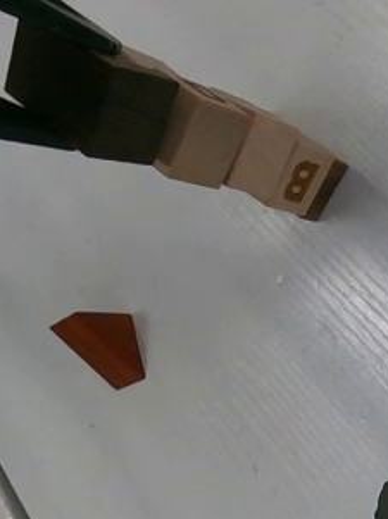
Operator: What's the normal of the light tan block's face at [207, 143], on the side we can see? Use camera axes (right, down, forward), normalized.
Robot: (0.59, 0.53, -0.61)
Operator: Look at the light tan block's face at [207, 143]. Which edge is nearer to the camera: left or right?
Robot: the left edge
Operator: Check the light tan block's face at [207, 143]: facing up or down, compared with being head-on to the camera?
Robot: down
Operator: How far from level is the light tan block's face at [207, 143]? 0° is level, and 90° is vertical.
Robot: 90 deg
